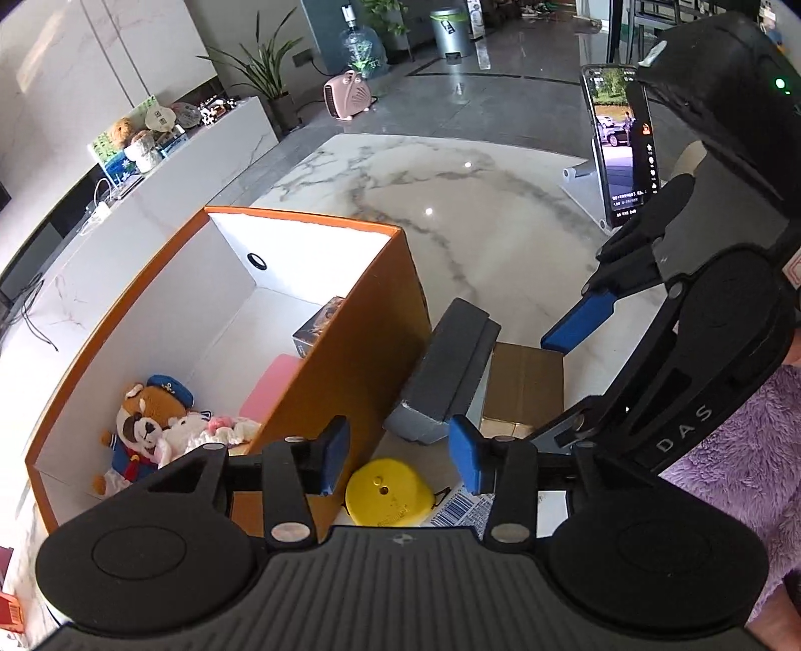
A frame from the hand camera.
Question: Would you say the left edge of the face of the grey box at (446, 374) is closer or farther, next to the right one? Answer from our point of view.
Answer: Closer

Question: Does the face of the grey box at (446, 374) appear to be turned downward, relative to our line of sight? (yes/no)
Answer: No

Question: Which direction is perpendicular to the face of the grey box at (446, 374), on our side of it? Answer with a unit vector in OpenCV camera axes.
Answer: x=0.18, y=-0.44, z=-0.88

